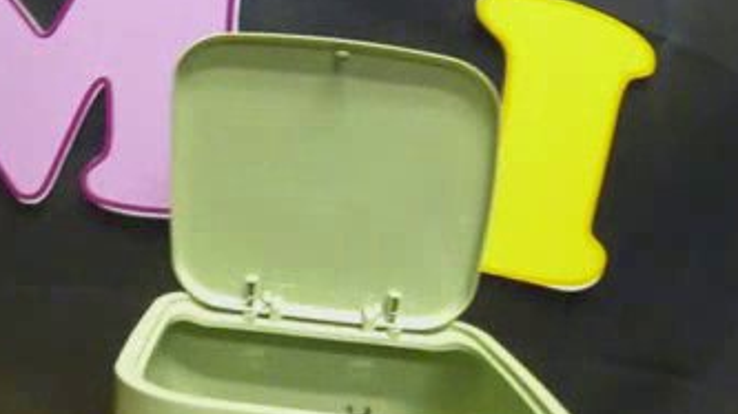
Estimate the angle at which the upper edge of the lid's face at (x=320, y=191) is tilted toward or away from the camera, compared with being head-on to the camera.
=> 10° toward the camera.
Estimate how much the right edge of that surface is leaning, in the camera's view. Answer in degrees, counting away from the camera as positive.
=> 3
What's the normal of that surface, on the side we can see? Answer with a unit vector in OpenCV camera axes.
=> x=0.11, y=0.19, z=-0.97
